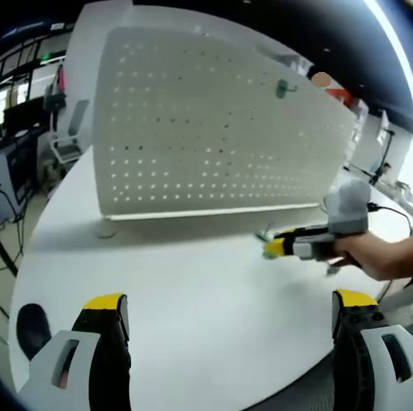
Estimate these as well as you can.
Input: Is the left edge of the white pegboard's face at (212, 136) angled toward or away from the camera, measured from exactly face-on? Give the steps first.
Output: Normal (right, down, forward): x=0.32, y=0.55, z=-0.77
Result: toward the camera
